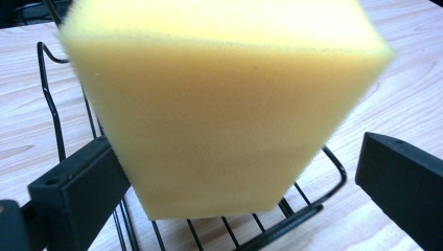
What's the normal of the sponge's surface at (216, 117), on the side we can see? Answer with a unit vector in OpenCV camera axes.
(0.09, 0.78, -0.62)
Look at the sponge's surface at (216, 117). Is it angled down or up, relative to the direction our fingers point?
Down.
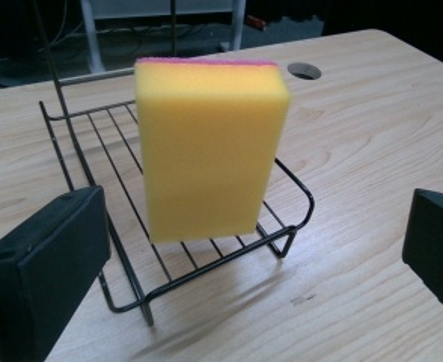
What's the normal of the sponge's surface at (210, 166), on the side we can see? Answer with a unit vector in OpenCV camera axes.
(0.18, 0.70, -0.69)
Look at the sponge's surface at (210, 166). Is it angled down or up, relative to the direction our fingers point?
Down.
